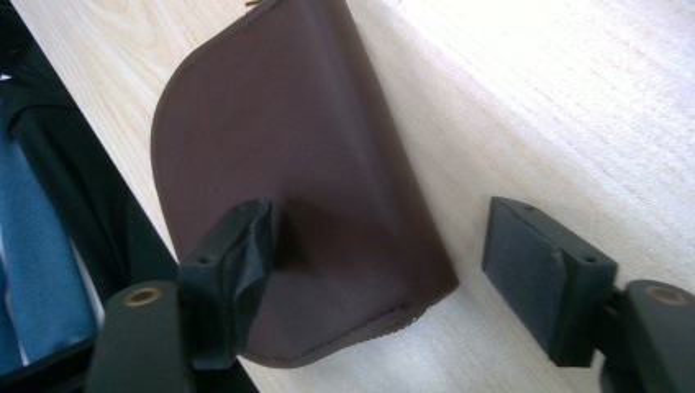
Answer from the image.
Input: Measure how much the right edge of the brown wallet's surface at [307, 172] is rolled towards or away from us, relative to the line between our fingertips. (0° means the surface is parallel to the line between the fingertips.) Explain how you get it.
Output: Normal (right, down, forward): [-0.45, 0.08, -0.89]
Line between the fingertips: [1.00, 0.01, 0.01]
Result: 27° towards
